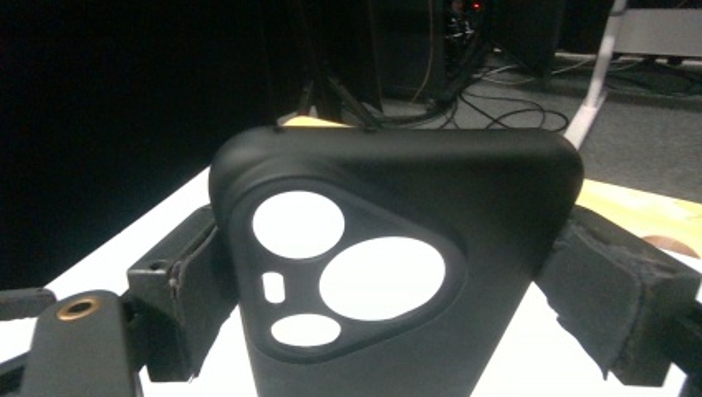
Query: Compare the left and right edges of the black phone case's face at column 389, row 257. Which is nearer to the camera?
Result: left
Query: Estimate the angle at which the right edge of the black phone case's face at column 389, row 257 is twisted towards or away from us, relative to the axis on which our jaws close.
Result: 5 deg away
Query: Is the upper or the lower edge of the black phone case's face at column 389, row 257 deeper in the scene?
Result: lower
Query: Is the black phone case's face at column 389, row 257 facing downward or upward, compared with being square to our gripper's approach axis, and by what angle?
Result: 12 deg down
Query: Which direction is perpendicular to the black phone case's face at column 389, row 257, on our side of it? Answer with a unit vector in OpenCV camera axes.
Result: [0.09, 0.49, -0.86]
